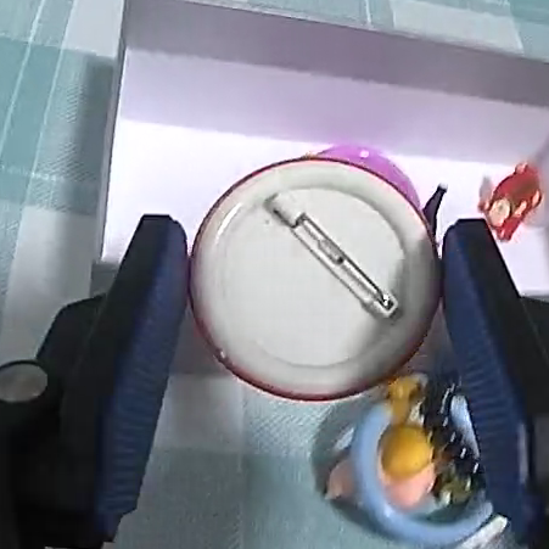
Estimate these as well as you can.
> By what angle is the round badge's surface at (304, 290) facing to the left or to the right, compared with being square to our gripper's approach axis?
1° right
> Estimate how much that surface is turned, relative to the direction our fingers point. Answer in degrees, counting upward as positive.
41
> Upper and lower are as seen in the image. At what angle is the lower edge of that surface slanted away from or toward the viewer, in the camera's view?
8° toward
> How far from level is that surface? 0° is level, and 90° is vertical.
24°
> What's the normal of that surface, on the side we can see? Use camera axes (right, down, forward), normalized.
(-0.02, -0.16, -0.99)
